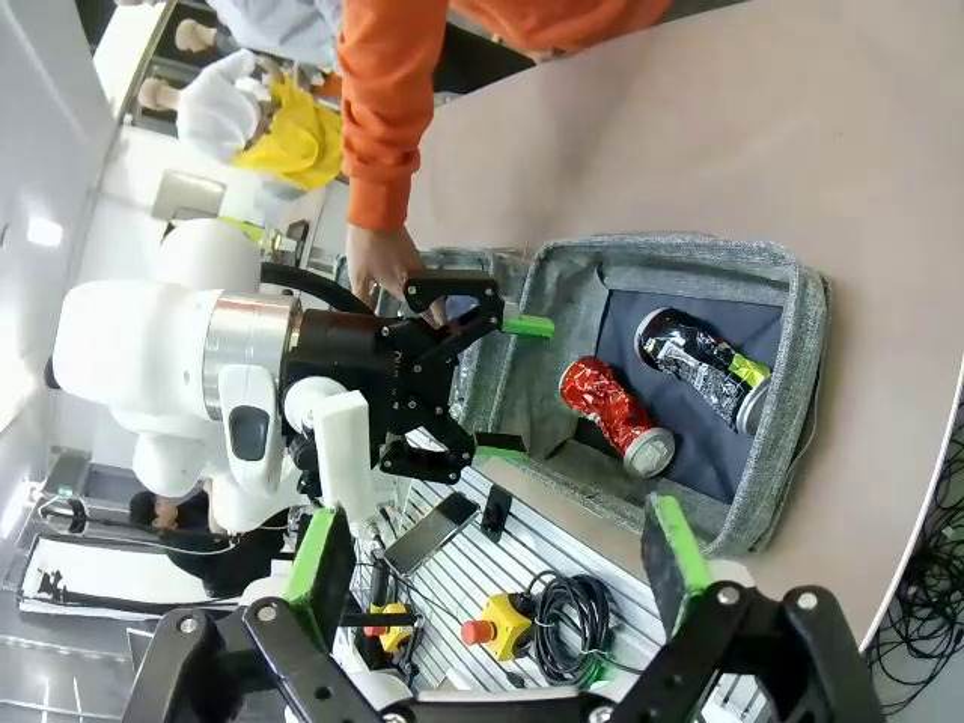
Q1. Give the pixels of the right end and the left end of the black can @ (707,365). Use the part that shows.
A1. (769,413) and (643,319)

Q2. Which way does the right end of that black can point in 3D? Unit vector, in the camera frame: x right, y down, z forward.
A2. (0.35, 0.46, -0.82)

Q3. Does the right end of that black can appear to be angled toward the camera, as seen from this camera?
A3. Yes

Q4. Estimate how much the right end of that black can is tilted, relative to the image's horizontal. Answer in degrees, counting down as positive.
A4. 37

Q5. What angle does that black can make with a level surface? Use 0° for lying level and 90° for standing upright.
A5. 4°

